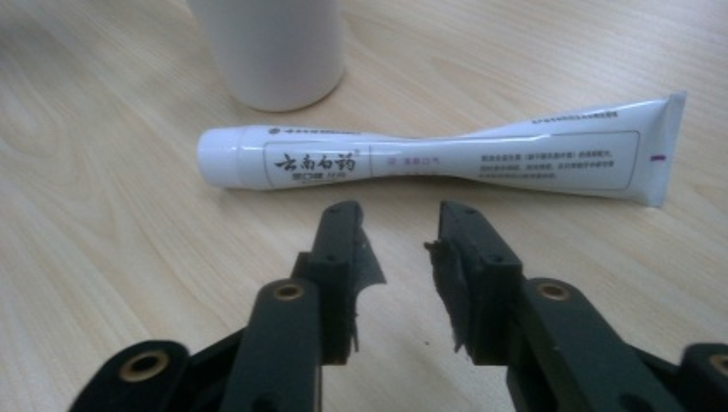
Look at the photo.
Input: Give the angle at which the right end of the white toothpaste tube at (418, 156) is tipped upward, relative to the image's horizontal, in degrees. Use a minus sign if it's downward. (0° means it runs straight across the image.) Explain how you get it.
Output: Ends: right (680, 150); left (198, 161)
Result: 1
